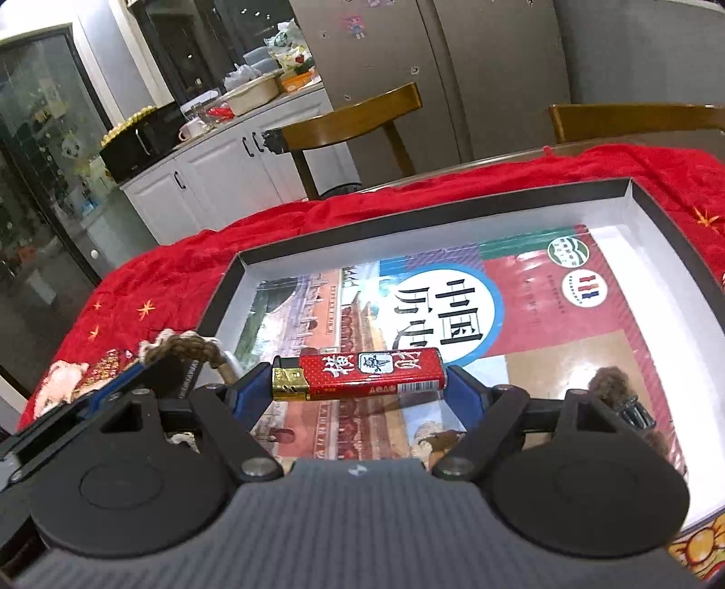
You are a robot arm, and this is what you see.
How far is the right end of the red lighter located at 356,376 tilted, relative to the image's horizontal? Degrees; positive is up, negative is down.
4

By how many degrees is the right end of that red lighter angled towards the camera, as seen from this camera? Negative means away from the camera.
-6

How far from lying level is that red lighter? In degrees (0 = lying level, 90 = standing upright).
22 degrees.

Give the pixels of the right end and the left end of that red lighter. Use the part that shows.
446,366 and 266,380

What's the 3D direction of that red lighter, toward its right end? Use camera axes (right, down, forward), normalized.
x=0.99, y=-0.05, z=0.13

